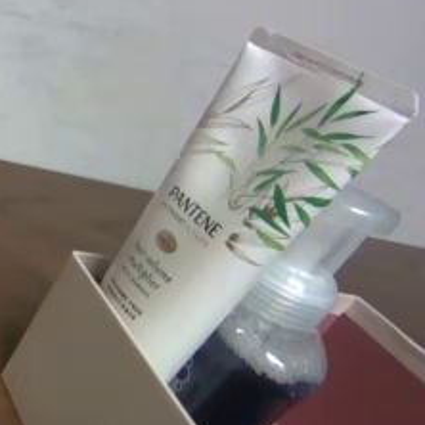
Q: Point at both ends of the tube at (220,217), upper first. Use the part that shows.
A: (340,54) and (121,353)
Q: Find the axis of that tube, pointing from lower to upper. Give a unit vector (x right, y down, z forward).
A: x=0.51, y=-0.84, z=-0.19
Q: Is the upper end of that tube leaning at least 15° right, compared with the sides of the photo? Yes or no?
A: yes
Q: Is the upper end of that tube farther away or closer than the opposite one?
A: closer
